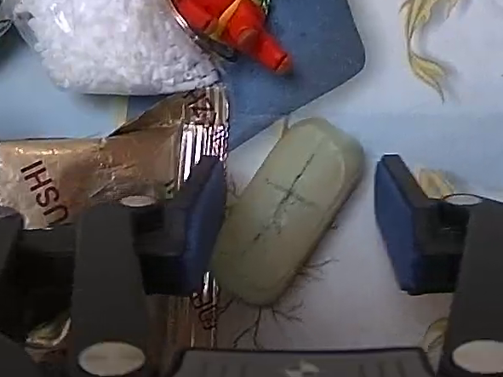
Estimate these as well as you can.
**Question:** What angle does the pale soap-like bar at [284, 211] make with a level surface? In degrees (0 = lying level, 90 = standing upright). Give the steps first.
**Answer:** Ends: lower [232, 294]; upper [335, 126]
Axis, upper to lower (right, down, forward): [-0.52, 0.85, 0.04]
Up: [-0.22, -0.14, -0.96]
Result: 2°

